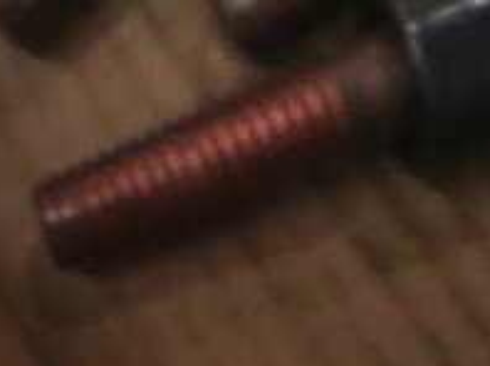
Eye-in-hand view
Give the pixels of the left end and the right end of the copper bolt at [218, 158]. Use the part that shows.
[46, 238] and [411, 68]
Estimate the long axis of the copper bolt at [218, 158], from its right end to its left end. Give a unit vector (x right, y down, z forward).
[-0.92, 0.39, -0.01]
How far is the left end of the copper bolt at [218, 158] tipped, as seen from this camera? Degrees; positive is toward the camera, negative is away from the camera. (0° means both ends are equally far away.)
0
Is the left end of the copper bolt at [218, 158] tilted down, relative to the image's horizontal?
Yes
